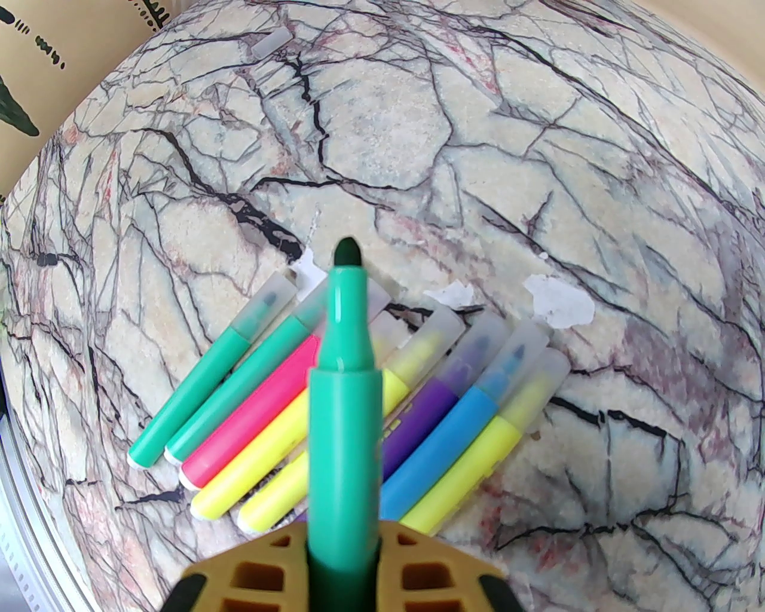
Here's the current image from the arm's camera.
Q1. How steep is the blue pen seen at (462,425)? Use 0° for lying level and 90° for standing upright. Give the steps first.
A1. Ends: upper (538,327); lower (377,515)
Axis, lower to upper (right, down, forward): x=0.65, y=-0.74, z=0.15
Up: x=-0.19, y=-0.33, z=-0.92
Result: 1 degree

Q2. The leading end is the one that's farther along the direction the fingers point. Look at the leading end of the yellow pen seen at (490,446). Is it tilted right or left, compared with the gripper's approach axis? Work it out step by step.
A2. Ends: upper (562,354); lower (410,531)
Axis, lower to upper (right, down, forward): x=0.67, y=-0.72, z=0.18
Fingers: x=-0.08, y=-0.45, z=0.89
Result: right

